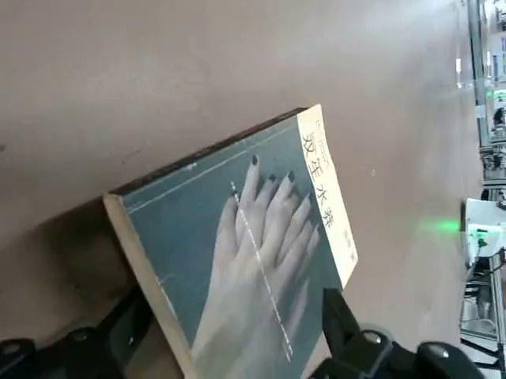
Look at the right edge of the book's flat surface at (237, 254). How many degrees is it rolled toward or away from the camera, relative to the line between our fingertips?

54 deg away from the camera

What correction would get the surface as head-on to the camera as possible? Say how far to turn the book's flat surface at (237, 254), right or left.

Turn it 50 deg left

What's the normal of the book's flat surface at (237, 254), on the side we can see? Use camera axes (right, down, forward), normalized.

[0.80, -0.11, -0.59]

